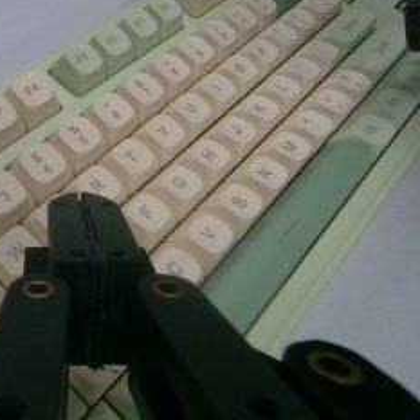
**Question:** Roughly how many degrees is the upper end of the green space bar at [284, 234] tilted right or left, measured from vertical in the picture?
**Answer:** right by 39 degrees

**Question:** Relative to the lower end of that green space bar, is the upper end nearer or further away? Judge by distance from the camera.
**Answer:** further away

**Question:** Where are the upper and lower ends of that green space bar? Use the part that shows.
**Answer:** [358, 142] and [218, 315]

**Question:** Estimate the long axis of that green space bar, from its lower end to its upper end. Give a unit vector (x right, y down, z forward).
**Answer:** (0.52, -0.58, 0.63)

